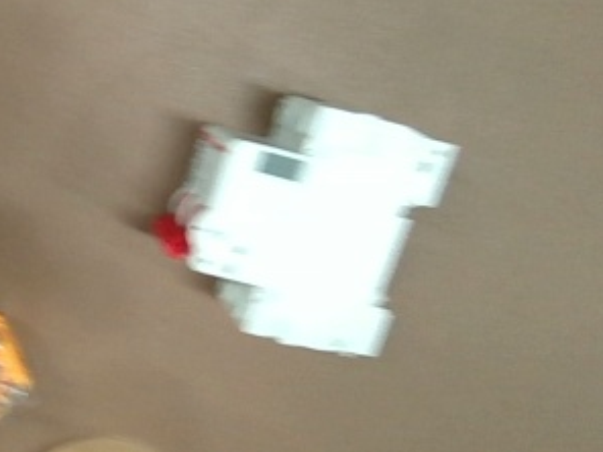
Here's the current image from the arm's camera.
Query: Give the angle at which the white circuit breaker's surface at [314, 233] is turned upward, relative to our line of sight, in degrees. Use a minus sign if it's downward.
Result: -17
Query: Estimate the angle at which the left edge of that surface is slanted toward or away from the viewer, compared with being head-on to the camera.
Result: 20° toward
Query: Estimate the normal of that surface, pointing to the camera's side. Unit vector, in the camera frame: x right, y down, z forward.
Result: x=0.32, y=0.26, z=-0.91
